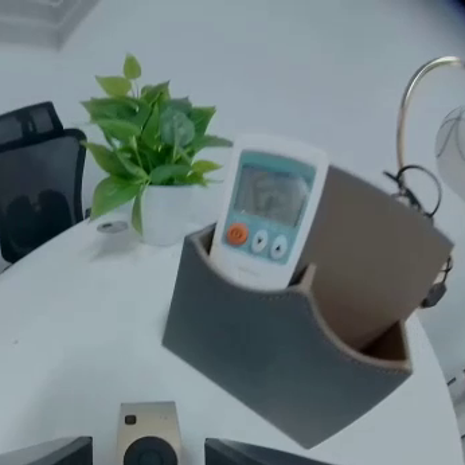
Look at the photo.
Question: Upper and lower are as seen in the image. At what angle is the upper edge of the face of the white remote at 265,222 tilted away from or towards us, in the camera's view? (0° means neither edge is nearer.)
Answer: 0 degrees

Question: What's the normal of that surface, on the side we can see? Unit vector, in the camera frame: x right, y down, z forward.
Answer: (-0.20, 0.05, -0.98)

